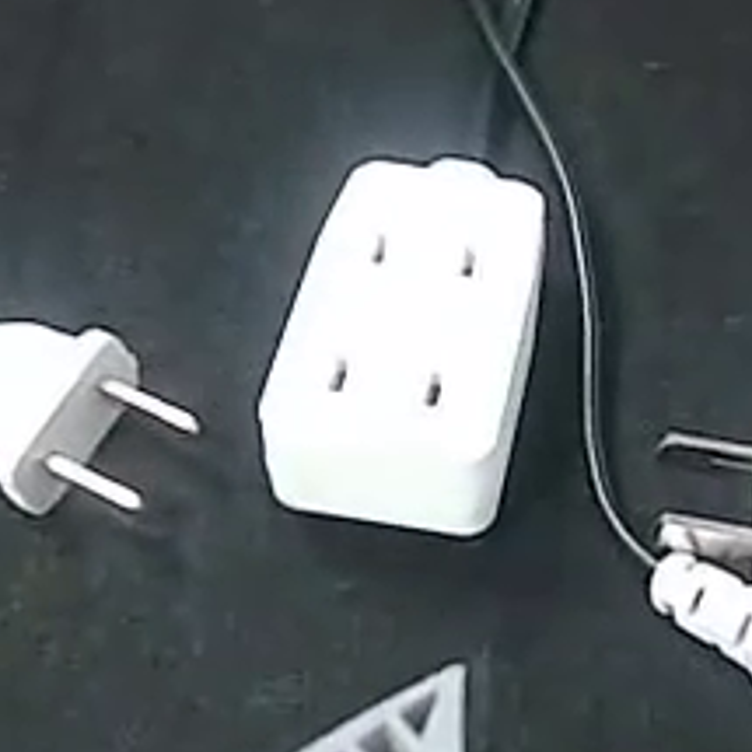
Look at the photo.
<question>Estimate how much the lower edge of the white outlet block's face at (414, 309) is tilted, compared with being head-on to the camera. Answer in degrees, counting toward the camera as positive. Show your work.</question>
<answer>Normal (right, down, forward): x=-0.04, y=-0.58, z=-0.81
Result: 38</answer>
